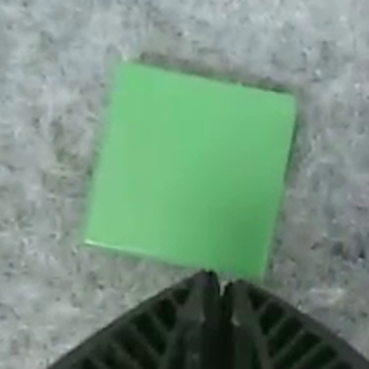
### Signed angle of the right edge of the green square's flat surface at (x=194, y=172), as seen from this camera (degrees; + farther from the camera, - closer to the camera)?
2

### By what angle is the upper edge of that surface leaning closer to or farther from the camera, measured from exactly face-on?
2° farther

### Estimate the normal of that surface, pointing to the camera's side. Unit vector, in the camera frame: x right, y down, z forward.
(0.02, -0.03, -1.00)

